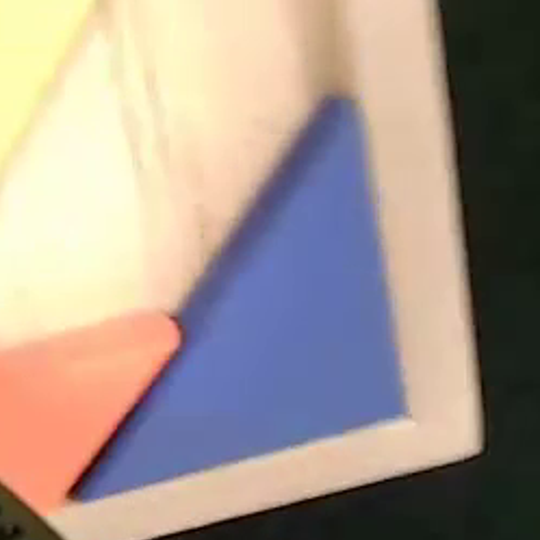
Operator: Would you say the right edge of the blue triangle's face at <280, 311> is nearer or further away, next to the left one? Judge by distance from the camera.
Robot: Further away
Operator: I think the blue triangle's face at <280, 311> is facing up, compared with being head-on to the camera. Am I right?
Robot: No
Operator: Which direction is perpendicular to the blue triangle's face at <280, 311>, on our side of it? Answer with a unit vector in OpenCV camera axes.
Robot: x=0.38, y=0.35, z=-0.86
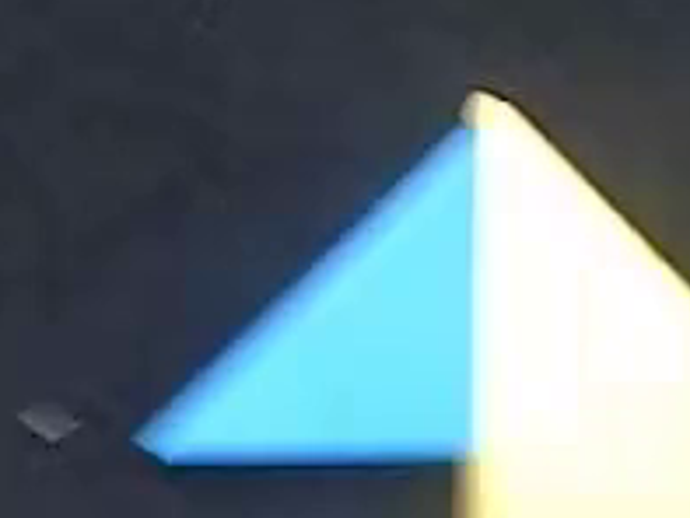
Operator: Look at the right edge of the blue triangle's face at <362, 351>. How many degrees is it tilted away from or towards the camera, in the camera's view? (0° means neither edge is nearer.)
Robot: Away by 5°
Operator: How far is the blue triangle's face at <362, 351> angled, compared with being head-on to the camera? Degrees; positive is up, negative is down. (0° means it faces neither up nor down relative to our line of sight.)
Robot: 5
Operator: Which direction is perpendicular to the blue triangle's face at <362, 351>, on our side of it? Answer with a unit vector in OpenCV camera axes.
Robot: x=0.08, y=-0.15, z=-0.99
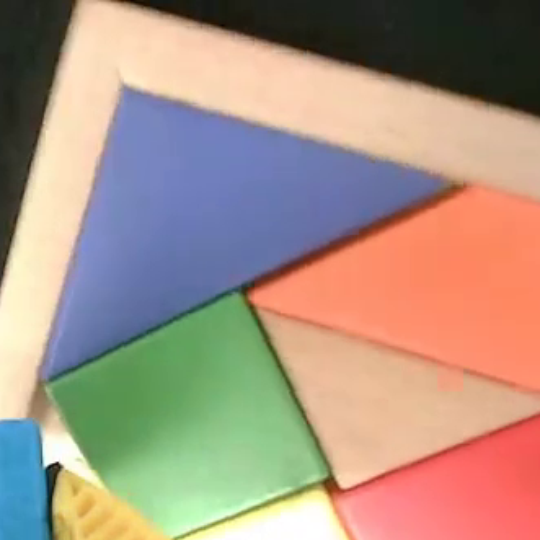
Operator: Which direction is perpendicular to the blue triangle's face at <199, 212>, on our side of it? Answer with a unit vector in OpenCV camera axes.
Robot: x=0.16, y=0.23, z=-0.96
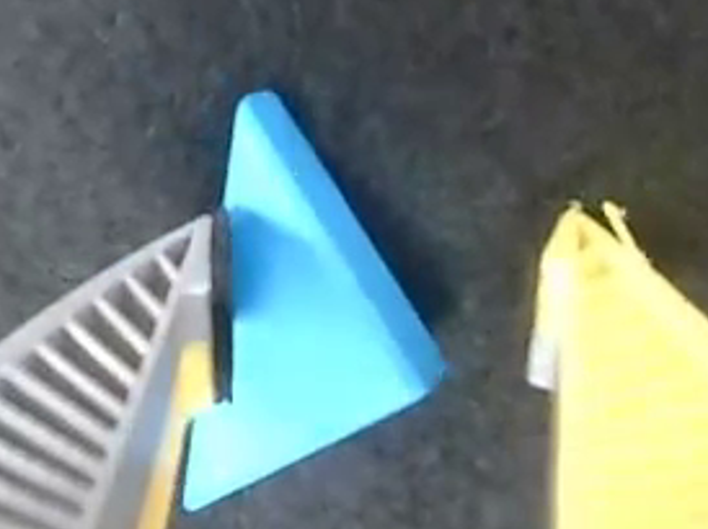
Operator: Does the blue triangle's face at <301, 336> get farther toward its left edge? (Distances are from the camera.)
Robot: Yes
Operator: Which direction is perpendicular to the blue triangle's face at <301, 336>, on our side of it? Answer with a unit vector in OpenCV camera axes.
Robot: x=-0.32, y=0.36, z=-0.88
